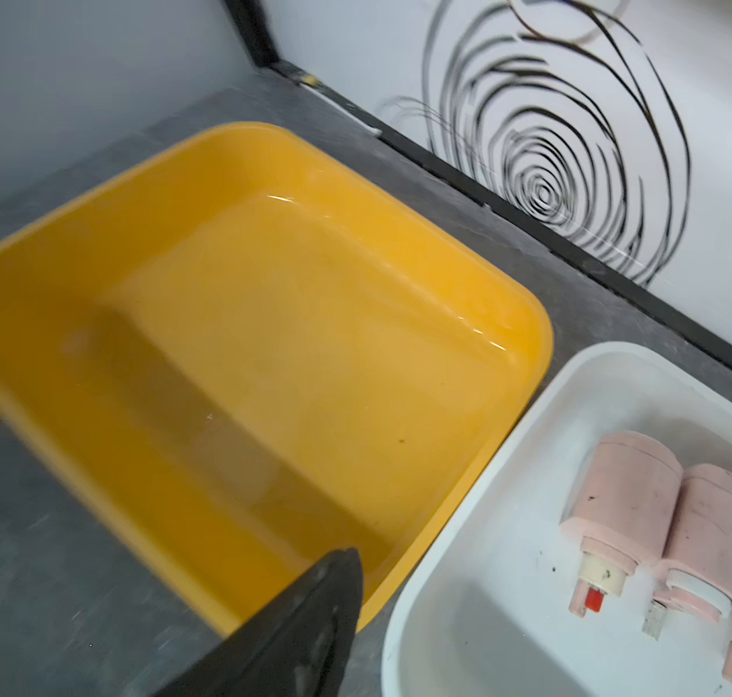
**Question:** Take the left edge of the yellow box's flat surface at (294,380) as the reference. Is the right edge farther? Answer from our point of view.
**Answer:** no

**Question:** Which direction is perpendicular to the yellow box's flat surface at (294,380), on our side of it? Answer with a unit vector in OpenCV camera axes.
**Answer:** [-0.28, -0.44, -0.85]

